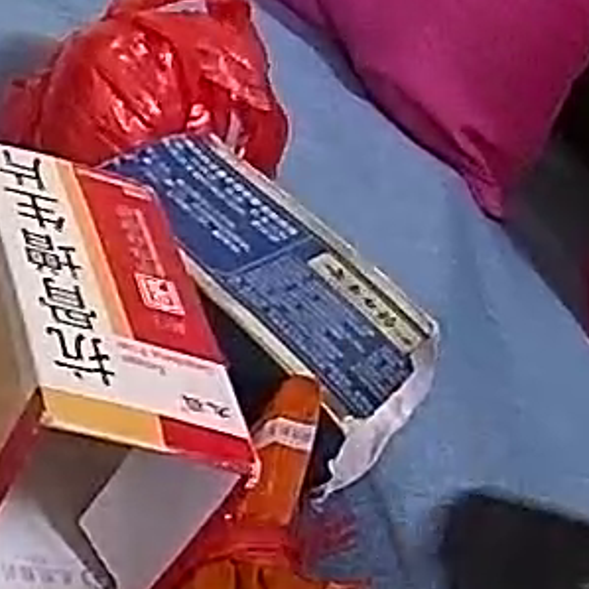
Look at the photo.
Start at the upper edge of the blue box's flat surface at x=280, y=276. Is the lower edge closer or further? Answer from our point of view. Closer
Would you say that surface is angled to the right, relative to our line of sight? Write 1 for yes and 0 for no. 1
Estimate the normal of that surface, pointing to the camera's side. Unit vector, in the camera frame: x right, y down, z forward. [0.38, -0.77, -0.51]
